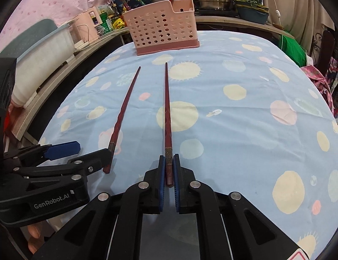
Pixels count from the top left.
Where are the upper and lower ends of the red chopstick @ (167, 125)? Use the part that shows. (166, 62) and (169, 187)
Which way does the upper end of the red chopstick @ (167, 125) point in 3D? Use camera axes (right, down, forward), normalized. [-0.03, -0.80, 0.60]
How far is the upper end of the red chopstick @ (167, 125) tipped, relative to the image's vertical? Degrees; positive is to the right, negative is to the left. -2
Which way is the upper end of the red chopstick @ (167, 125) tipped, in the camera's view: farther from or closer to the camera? farther from the camera
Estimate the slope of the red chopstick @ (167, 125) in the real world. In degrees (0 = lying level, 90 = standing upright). 1 deg
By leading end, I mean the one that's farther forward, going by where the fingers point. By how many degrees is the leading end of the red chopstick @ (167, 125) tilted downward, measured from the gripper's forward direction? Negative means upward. -37
